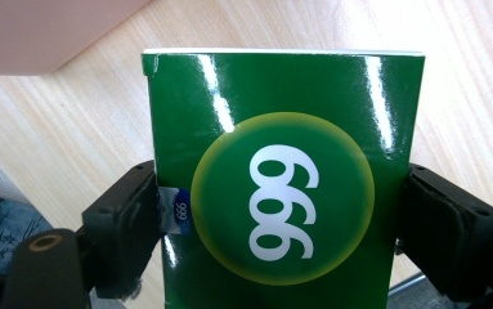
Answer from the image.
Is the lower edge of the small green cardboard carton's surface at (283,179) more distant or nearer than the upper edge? More distant
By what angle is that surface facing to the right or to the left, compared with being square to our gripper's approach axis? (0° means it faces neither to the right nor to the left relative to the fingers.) 2° to the left
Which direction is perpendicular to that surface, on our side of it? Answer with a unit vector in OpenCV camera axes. x=-0.04, y=0.21, z=-0.98
